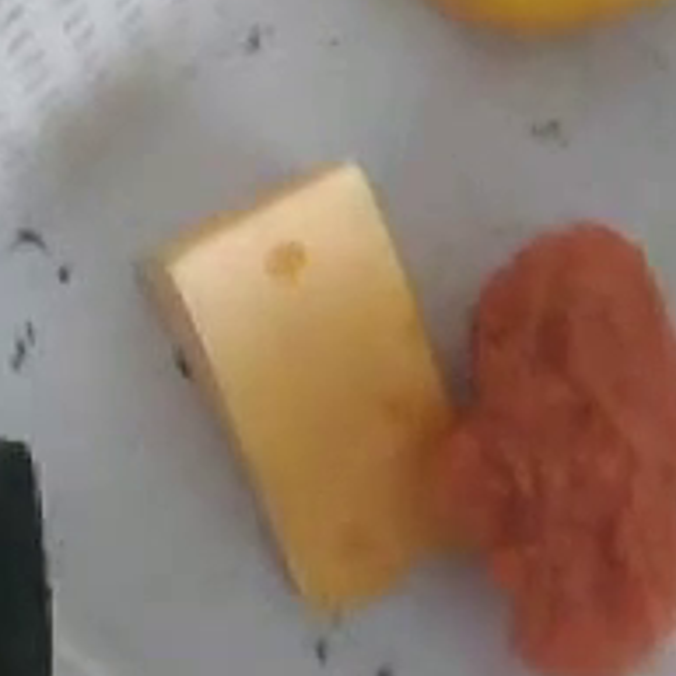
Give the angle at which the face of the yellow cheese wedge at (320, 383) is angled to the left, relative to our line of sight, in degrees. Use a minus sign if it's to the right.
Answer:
-15
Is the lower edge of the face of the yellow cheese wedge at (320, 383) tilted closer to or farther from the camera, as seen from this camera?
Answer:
Farther
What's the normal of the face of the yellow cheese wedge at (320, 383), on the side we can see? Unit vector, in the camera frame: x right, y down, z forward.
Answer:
x=0.26, y=0.25, z=-0.93
